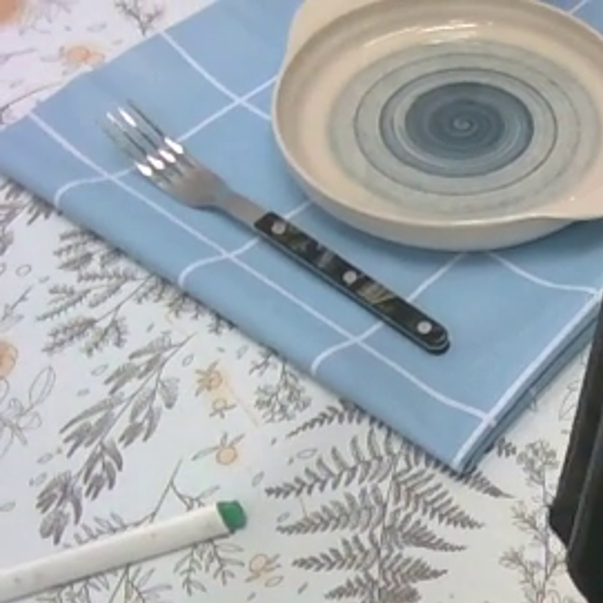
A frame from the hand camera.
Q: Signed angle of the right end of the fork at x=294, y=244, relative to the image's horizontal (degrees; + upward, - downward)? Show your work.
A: Ends: right x=451, y=343; left x=102, y=123
Result: -32
